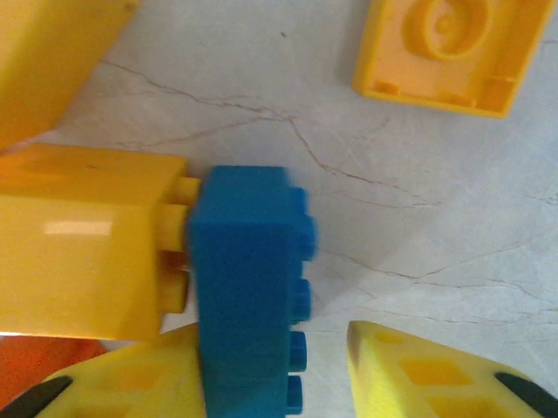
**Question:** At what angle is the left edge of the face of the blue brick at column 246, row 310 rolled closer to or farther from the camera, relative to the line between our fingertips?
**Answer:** 2 degrees closer.

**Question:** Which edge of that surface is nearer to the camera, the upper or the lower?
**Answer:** Upper.

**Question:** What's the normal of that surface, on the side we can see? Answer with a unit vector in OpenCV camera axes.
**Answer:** (0.04, 0.43, -0.90)

